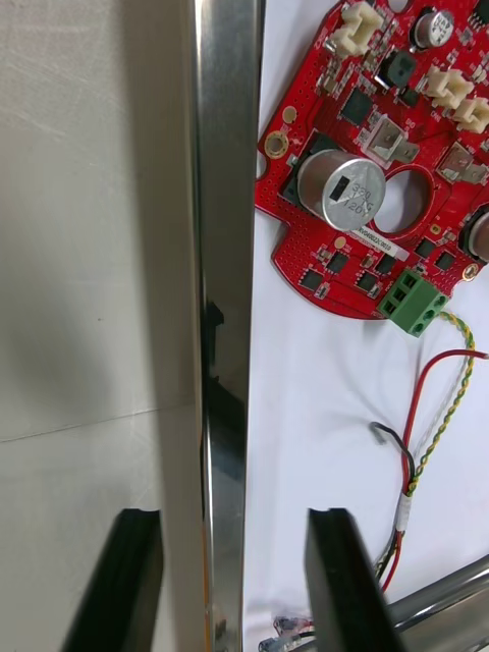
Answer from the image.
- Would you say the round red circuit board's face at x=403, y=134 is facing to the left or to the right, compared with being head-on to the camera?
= Right.
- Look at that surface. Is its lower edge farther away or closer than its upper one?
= Farther away.
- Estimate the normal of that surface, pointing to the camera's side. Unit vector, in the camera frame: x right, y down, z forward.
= [0.24, 0.50, -0.84]
